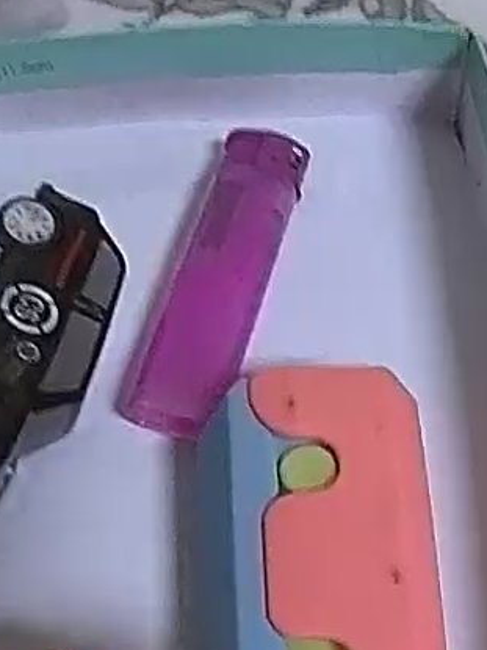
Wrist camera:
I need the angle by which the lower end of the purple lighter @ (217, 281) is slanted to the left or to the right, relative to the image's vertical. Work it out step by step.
Ends: lower (161, 433); upper (274, 131)
Result: Left by 21 degrees.
